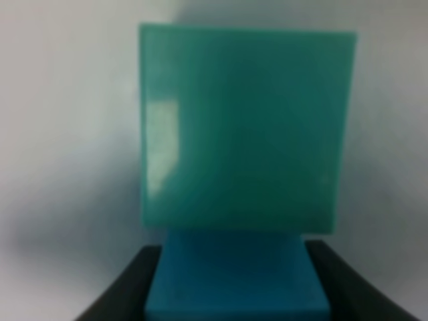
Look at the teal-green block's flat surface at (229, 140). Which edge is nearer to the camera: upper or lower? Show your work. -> Normal (right, down, forward): x=0.06, y=0.19, z=-0.98
Result: Upper
